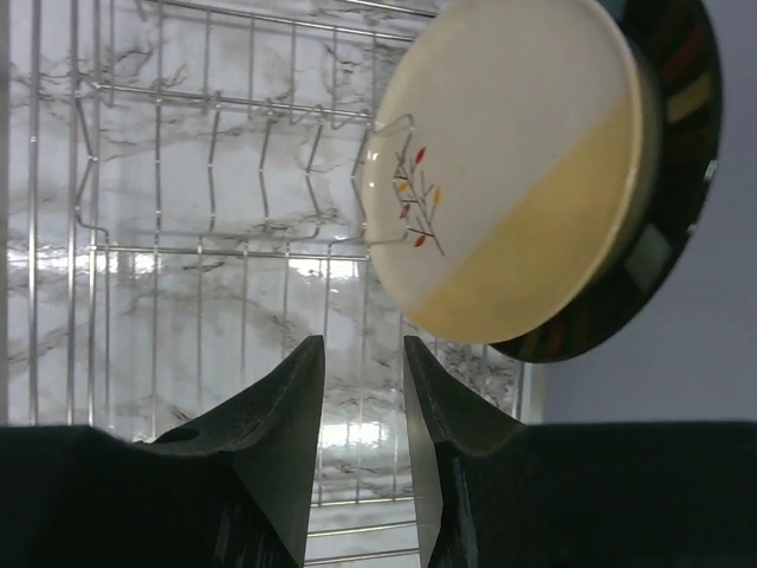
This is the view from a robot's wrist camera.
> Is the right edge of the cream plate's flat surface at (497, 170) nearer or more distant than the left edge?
nearer
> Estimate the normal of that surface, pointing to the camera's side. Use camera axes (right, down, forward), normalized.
[-0.80, 0.00, -0.60]
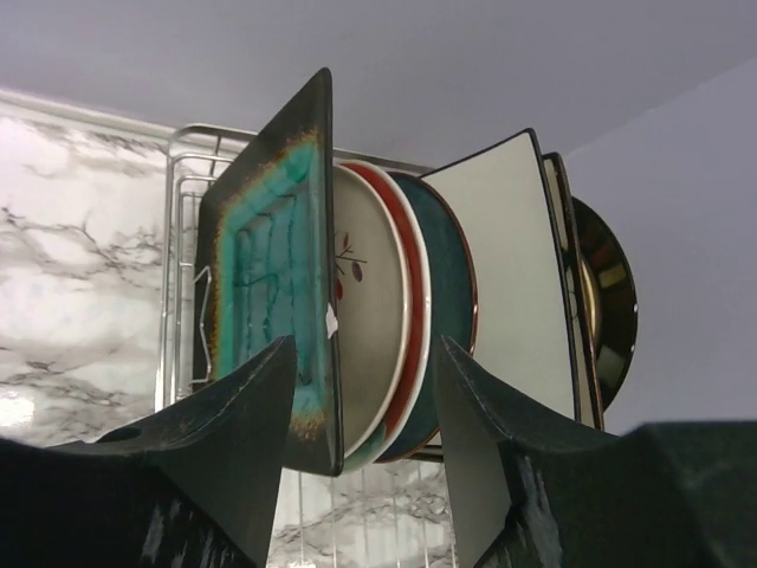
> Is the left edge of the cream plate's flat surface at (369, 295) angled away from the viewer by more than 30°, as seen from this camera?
yep
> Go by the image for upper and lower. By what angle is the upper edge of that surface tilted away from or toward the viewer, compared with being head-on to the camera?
away from the viewer by 7°
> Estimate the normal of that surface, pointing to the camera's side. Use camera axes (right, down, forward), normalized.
[-0.74, -0.09, -0.67]
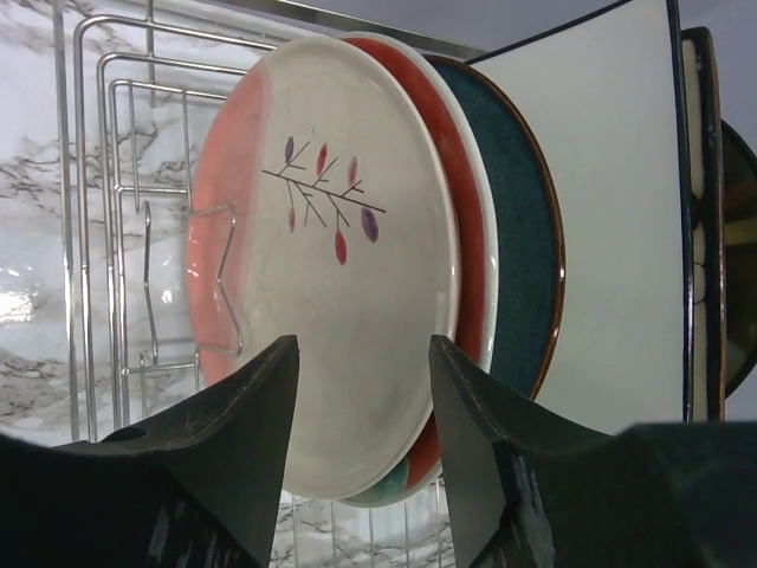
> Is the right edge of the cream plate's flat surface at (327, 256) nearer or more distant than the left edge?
nearer
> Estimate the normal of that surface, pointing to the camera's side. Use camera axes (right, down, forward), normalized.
[-0.71, 0.02, -0.70]
